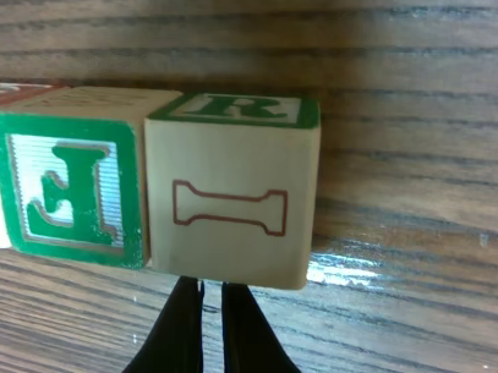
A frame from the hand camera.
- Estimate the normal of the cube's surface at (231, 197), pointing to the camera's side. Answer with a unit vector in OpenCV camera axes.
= x=-0.10, y=0.38, z=-0.92
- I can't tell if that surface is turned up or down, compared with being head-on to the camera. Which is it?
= Down.
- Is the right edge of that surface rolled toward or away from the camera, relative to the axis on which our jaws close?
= Toward.
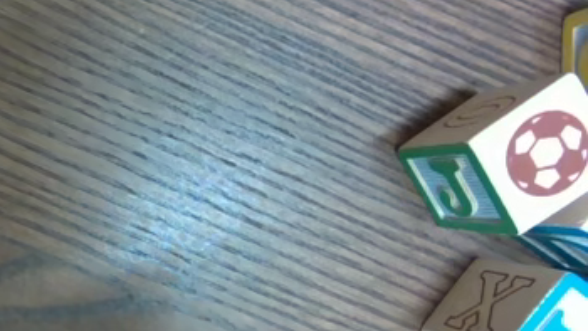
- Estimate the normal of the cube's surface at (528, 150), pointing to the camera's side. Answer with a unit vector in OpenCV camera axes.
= x=0.40, y=-0.03, z=-0.91
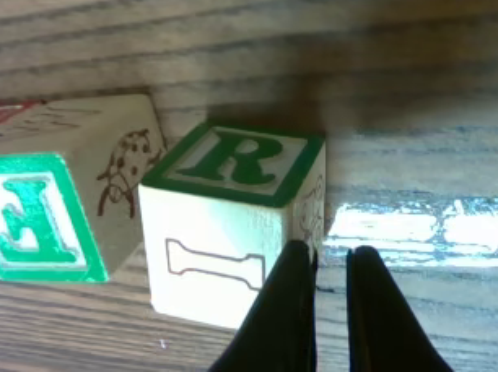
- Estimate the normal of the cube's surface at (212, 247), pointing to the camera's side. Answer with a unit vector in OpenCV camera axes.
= x=-0.42, y=0.43, z=-0.80
